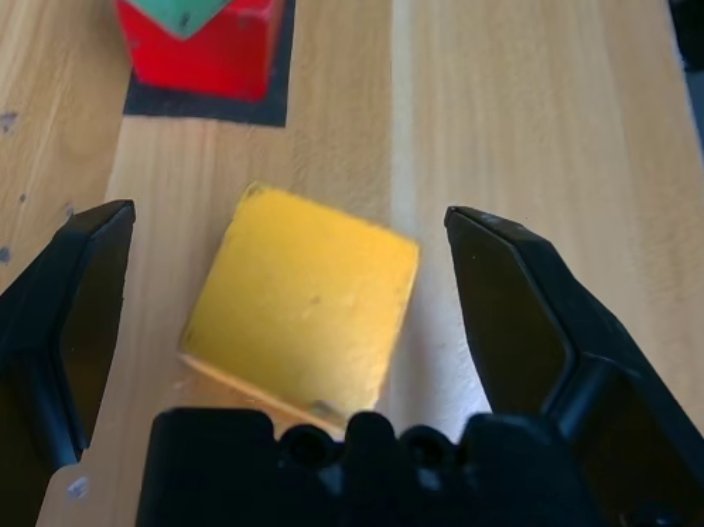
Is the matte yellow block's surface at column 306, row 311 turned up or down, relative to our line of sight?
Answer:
Up.
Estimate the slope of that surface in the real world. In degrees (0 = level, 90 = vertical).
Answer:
1 degree.
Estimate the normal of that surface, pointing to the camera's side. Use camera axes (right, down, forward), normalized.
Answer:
x=0.13, y=-0.28, z=-0.95
